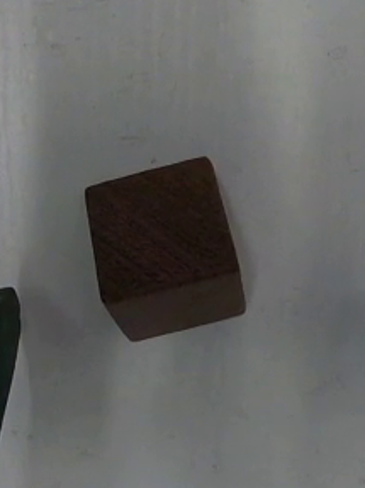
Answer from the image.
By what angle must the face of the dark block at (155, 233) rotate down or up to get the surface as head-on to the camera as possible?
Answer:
turn it down by 17°
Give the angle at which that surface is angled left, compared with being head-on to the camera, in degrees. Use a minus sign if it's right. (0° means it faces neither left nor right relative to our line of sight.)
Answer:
6
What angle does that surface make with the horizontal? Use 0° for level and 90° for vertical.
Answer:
36°
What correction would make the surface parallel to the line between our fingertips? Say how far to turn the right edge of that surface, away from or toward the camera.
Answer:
turn it away from the camera by 1°
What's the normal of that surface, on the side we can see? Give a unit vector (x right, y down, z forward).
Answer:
(-0.06, -0.28, -0.96)
